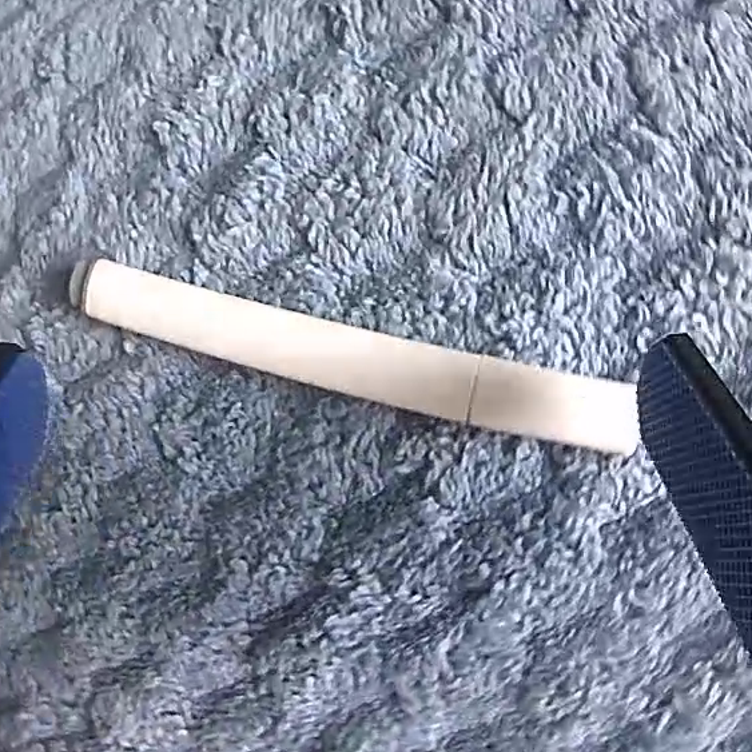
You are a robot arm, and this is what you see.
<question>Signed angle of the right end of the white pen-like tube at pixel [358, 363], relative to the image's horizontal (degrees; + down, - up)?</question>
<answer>14</answer>
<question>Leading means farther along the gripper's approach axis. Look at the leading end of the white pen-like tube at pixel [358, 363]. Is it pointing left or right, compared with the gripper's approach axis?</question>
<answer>left</answer>
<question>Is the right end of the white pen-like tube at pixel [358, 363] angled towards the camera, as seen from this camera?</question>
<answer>yes</answer>
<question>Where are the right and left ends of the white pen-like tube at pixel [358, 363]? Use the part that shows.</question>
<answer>[649, 426] and [71, 281]</answer>
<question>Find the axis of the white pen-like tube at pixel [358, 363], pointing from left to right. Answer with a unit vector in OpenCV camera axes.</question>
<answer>(0.93, 0.24, -0.27)</answer>
